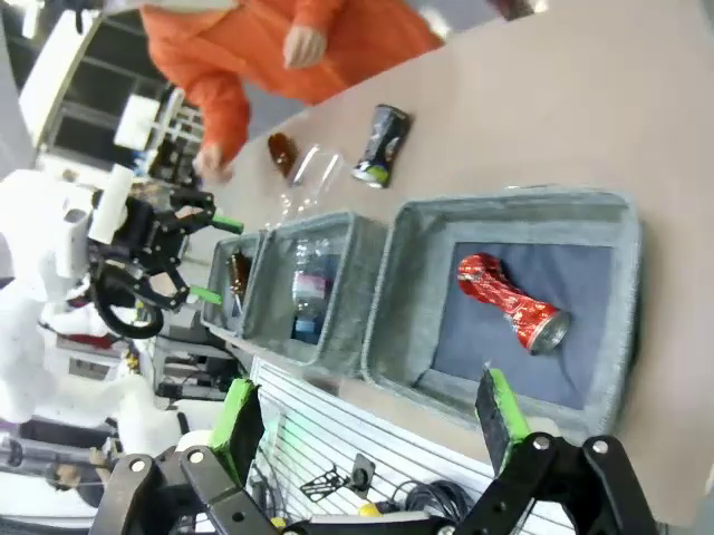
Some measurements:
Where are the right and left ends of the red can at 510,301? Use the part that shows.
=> 559,343 and 460,261
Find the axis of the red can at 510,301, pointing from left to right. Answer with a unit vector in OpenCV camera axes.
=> [0.46, 0.51, -0.73]
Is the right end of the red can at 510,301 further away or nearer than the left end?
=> nearer
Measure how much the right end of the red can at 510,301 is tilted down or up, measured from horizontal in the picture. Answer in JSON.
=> {"direction": "down", "degrees": 40}
